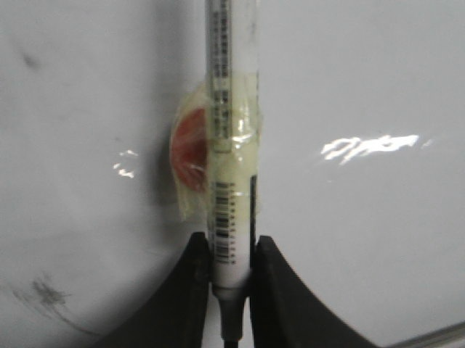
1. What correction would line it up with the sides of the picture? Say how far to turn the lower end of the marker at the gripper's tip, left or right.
Turn it right by 1°
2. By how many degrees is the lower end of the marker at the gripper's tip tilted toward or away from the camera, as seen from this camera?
Away by 12°
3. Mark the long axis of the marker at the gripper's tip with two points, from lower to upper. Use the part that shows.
228,346 and 236,0
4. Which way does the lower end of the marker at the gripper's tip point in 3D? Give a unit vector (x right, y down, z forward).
[-0.02, 0.98, 0.17]
